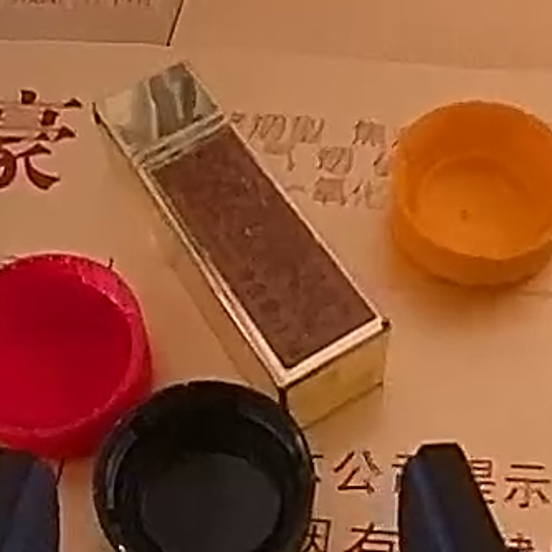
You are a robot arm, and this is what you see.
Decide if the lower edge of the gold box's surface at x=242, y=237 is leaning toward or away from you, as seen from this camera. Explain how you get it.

Normal (right, down, forward): x=-0.07, y=-0.50, z=-0.86
Result: toward

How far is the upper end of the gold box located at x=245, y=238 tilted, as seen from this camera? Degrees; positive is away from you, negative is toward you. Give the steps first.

Ends: upper x=134, y=76; lower x=357, y=400
Axis, lower to upper (right, down, forward): x=-0.51, y=-0.73, z=0.46
Result: 31

